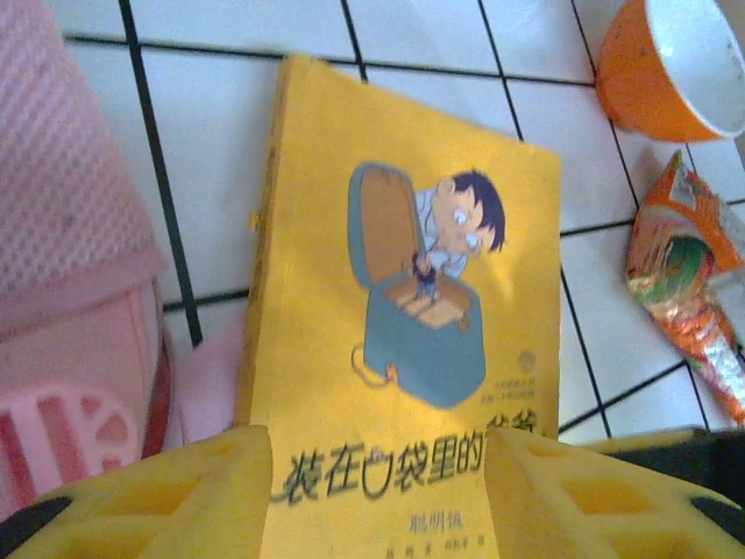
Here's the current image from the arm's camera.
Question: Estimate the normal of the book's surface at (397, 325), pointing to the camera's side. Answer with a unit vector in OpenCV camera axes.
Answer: [0.52, -0.18, -0.84]

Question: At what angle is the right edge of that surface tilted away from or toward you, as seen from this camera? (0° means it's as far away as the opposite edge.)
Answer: away from me by 34°

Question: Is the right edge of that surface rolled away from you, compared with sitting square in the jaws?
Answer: yep

